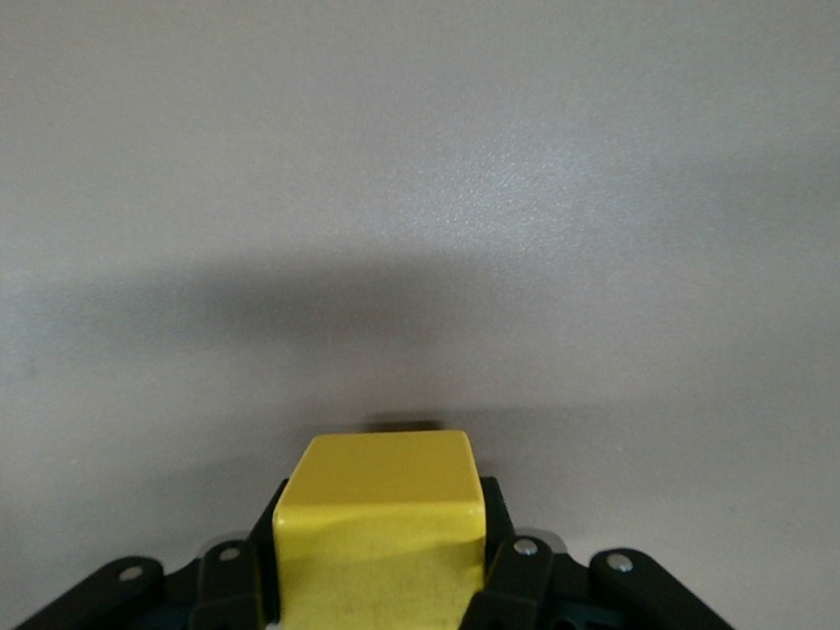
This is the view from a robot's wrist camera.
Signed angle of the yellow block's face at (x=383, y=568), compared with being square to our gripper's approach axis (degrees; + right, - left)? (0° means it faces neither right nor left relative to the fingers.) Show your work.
Normal (right, down, forward): [0.02, 0.10, -0.99]
Fingers: [0.00, -0.11, 0.99]
Result: 1
